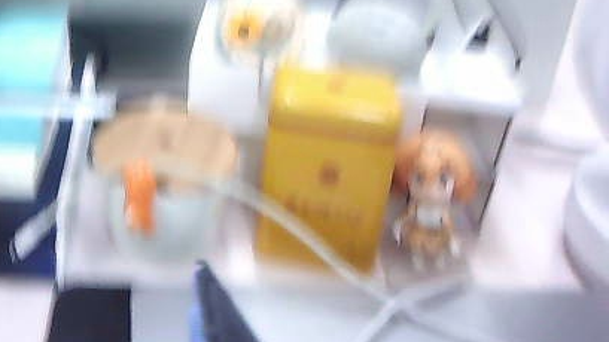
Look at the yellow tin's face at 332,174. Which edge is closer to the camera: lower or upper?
Upper

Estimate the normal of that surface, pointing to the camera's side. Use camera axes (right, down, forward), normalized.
x=-0.01, y=0.52, z=-0.85

